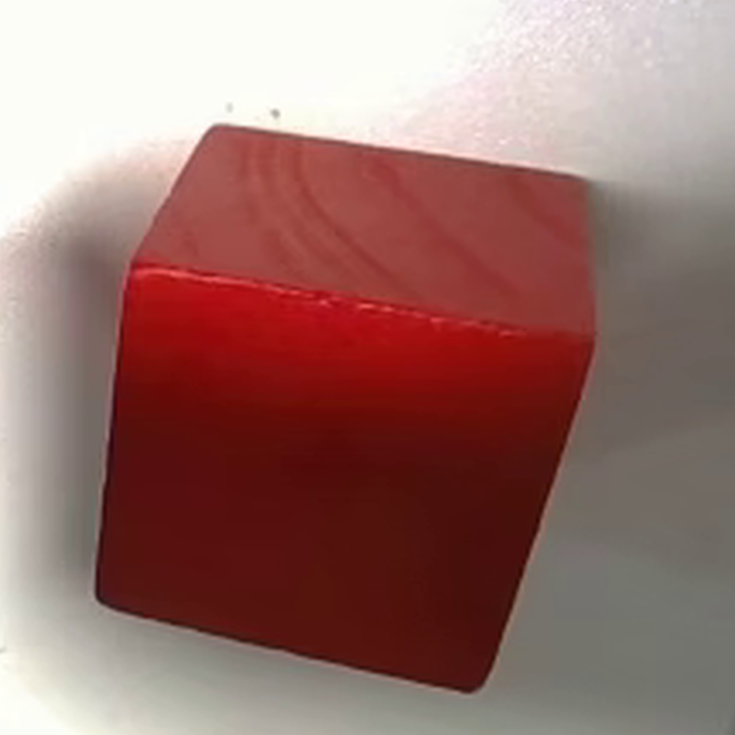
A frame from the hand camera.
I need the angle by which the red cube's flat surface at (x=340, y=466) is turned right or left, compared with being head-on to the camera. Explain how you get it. Normal (right, down, forward): (-0.09, 0.41, -0.91)
Result: left by 7°
